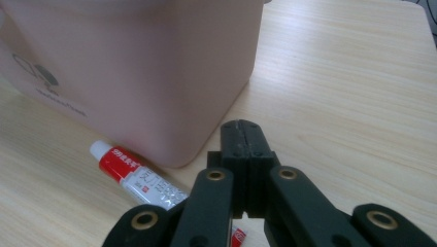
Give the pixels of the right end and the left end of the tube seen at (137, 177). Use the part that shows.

(179, 208) and (93, 144)

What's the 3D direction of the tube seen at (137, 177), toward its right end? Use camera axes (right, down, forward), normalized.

(0.83, 0.47, -0.28)

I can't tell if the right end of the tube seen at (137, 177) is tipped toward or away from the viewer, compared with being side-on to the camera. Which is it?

Toward

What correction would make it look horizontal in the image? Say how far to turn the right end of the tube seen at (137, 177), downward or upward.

Turn it 37 deg up

